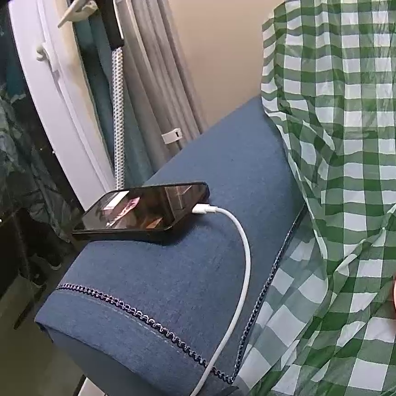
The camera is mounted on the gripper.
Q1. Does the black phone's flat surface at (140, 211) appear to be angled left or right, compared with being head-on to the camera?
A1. Left

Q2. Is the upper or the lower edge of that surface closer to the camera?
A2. The lower edge

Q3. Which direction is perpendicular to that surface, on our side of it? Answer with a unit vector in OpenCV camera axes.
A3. [-0.31, -0.84, -0.45]

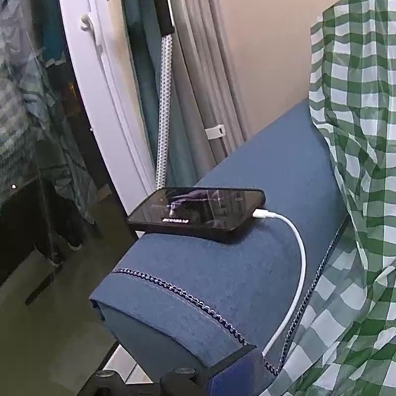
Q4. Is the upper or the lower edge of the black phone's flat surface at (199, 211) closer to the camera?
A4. The lower edge

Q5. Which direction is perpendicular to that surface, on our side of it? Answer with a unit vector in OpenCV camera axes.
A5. [-0.29, -0.85, -0.44]

